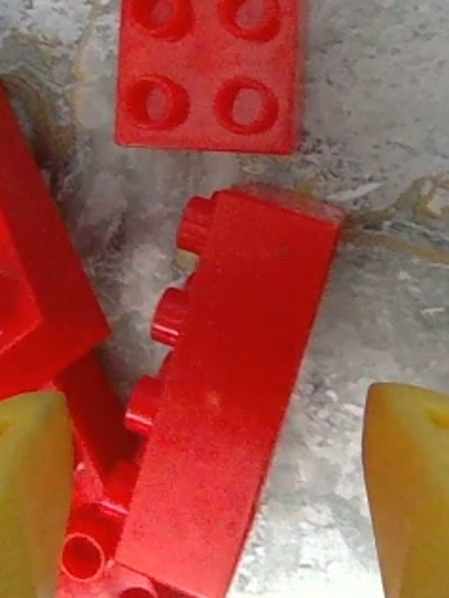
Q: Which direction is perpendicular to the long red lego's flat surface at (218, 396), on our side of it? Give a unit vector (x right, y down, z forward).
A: x=-0.24, y=0.20, z=-0.95
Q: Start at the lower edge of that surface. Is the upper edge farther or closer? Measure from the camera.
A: closer
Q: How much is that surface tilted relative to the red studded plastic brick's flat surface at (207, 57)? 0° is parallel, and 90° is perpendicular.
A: 4 degrees
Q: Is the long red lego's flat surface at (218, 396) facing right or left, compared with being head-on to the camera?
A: left
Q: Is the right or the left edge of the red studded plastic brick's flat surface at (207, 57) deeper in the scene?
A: left
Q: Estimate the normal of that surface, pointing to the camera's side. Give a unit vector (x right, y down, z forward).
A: x=-0.17, y=0.20, z=-0.96
